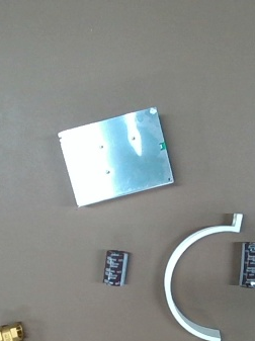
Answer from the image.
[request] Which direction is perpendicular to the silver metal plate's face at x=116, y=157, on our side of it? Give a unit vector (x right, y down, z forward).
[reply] x=-0.01, y=-0.02, z=-1.00
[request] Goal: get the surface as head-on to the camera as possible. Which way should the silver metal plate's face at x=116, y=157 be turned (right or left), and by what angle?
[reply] Turn it 2° right.
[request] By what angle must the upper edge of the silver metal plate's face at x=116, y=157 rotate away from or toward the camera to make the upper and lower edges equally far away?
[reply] Turn it 3° toward the camera.
